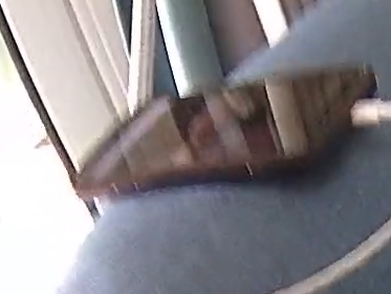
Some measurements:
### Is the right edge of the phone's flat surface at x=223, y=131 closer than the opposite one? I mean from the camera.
Yes

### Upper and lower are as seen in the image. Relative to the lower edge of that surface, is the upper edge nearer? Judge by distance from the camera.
No

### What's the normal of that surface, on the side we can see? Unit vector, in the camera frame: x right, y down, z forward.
x=-0.42, y=-0.80, z=-0.43

